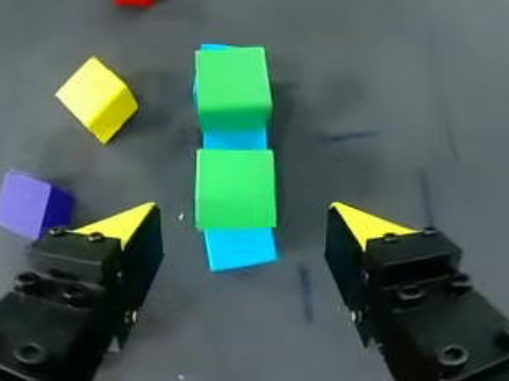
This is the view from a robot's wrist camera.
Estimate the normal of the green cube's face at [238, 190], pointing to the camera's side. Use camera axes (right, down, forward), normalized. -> [0.07, -0.15, -0.99]
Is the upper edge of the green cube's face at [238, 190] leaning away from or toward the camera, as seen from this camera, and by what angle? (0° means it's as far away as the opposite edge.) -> away from the camera by 9°
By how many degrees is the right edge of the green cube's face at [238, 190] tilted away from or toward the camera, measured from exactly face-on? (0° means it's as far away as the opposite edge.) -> away from the camera by 2°
